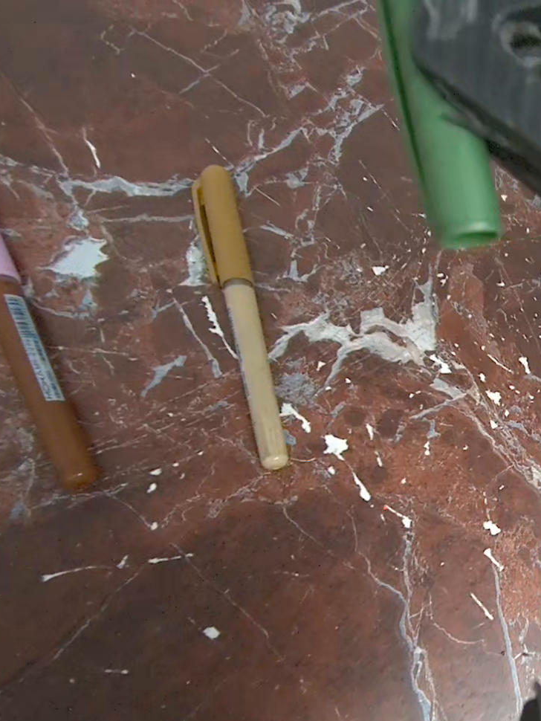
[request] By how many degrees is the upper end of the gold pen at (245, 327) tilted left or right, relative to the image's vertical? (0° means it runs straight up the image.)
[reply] 14 degrees left
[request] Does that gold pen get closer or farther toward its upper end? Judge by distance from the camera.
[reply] farther
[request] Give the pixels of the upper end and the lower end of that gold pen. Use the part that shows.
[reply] (205, 164) and (279, 468)
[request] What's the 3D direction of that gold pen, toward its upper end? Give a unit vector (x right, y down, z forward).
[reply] [-0.17, -0.88, 0.44]
